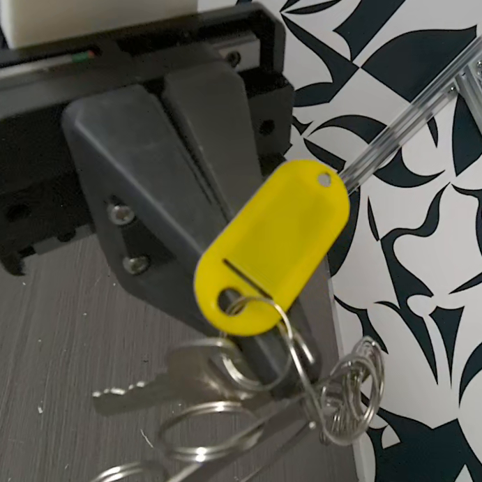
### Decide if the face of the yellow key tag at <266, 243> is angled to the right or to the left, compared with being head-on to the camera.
right

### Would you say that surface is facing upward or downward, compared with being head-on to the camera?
up

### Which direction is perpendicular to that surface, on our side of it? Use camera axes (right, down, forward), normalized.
x=0.20, y=-0.31, z=-0.93

